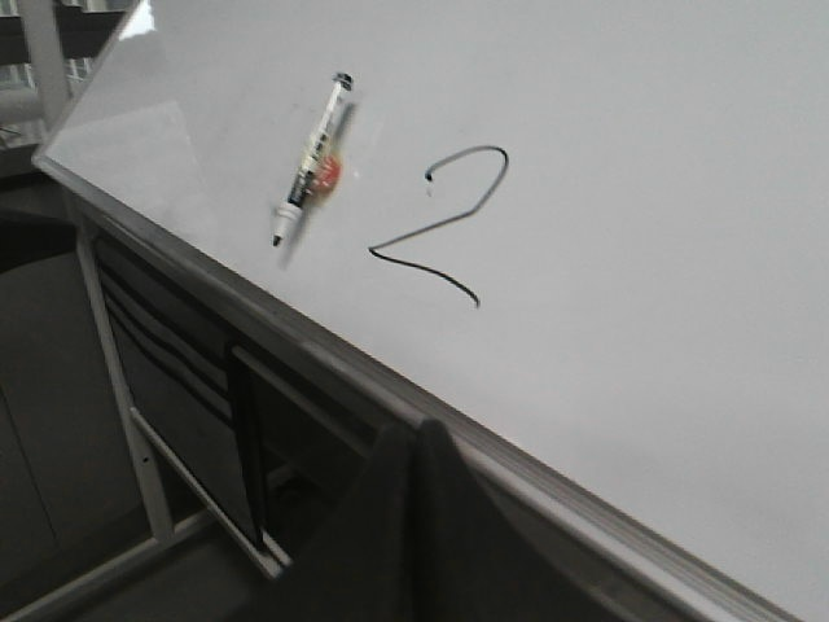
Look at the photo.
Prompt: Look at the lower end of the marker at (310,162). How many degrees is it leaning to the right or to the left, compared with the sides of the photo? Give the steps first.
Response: Ends: lower (276,246); upper (346,73)
Result: left by 22°

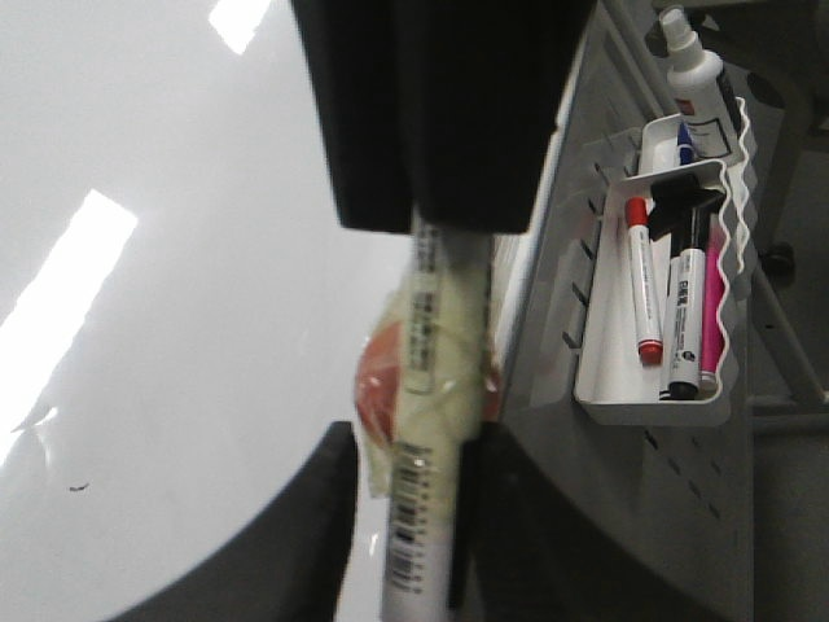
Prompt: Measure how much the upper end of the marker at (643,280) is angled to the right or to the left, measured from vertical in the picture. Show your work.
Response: Ends: upper (635,197); lower (651,364)
Result: left by 6°

